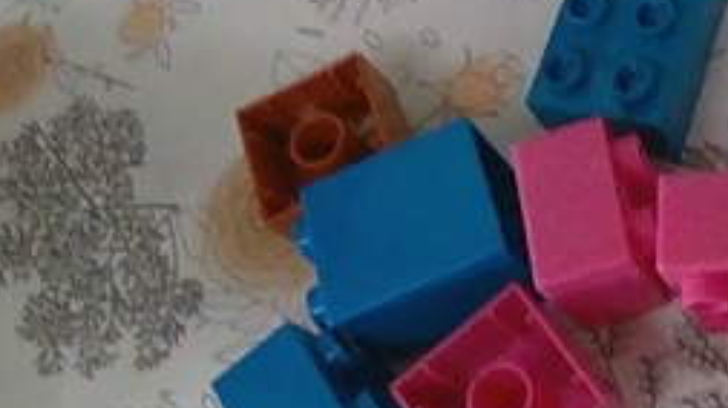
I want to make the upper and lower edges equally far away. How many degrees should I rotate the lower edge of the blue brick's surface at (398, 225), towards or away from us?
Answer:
turn it 22° away from us
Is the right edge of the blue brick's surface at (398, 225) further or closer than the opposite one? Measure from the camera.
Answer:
closer
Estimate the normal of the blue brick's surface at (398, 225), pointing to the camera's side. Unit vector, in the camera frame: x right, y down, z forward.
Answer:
[-0.44, -0.35, -0.82]
